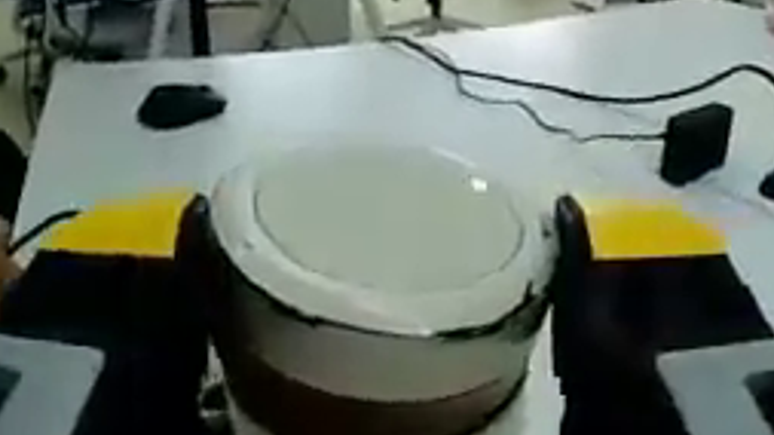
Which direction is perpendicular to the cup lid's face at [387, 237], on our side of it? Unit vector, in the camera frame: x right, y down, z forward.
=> [0.09, -0.72, -0.68]
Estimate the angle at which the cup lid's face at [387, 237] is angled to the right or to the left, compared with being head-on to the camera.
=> 8 deg right
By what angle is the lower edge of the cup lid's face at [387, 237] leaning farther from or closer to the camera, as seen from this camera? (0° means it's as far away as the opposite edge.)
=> 45 deg closer
